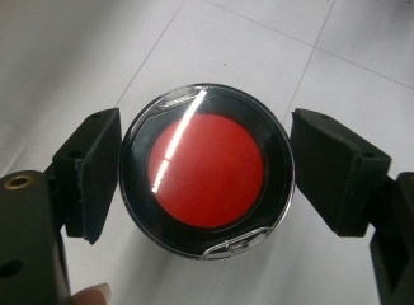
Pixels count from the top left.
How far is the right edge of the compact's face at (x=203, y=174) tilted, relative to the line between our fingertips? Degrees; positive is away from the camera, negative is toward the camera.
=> 1
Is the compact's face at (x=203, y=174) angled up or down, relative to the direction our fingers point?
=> Up
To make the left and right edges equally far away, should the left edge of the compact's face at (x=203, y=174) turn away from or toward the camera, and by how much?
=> Turn it away from the camera by 4 deg
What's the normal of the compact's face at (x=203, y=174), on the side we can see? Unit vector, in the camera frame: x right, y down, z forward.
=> [0.08, -0.20, -0.98]
